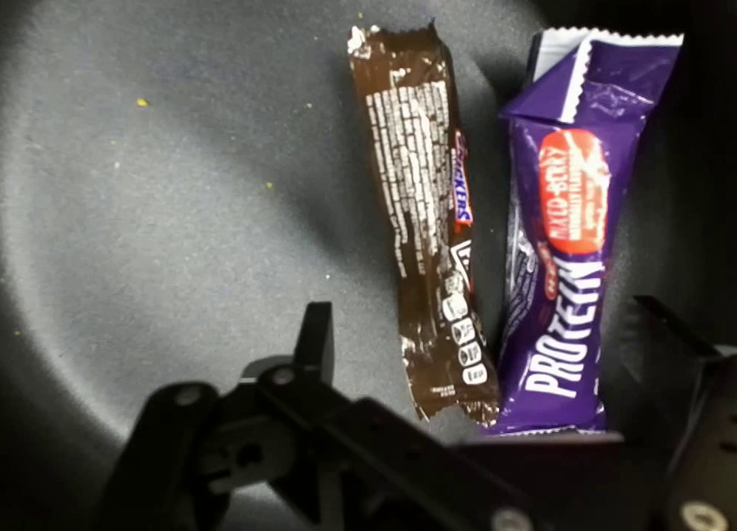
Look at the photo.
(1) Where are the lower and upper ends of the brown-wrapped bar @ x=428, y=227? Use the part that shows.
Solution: x=453, y=429 and x=402, y=17
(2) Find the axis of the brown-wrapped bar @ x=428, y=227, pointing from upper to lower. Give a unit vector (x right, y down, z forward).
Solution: (0.15, 0.95, 0.26)
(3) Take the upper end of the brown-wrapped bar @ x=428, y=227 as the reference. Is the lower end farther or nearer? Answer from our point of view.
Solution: farther
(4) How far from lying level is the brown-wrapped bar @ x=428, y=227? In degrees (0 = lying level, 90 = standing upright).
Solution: 2°
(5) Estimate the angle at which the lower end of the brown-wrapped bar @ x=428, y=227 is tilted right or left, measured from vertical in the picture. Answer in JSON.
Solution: {"direction": "right", "degrees": 7}
